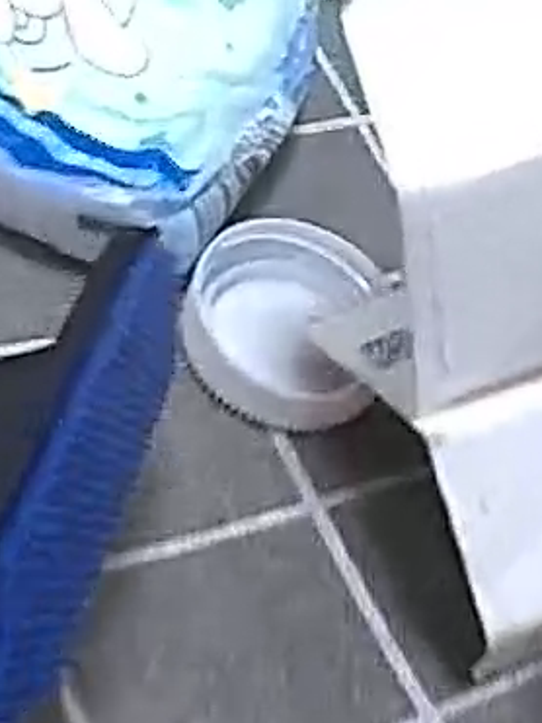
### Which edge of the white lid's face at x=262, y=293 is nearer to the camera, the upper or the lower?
The lower edge

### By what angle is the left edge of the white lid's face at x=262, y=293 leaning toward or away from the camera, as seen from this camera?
20 degrees toward the camera

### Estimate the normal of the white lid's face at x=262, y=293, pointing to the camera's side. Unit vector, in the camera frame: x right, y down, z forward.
x=0.28, y=-0.53, z=-0.80

